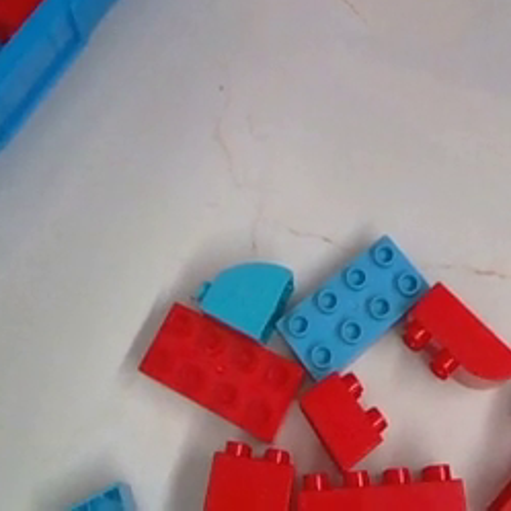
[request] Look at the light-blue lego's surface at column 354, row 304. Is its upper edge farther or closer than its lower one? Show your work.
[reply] Normal (right, down, forward): (-0.06, -0.25, -0.97)
Result: Farther
